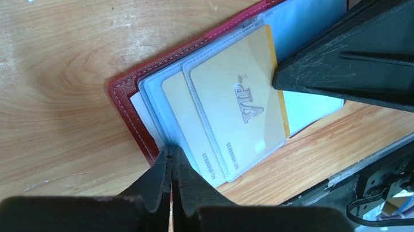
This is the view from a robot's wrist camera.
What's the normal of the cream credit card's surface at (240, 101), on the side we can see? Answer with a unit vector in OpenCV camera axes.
(0.50, 0.29, -0.82)
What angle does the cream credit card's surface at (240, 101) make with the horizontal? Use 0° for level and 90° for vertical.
5 deg
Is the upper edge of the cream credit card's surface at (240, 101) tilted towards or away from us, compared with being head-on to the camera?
towards
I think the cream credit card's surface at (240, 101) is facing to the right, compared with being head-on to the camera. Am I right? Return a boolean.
true
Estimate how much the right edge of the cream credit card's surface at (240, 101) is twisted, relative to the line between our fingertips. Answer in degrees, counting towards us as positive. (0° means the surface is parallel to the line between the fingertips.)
-23
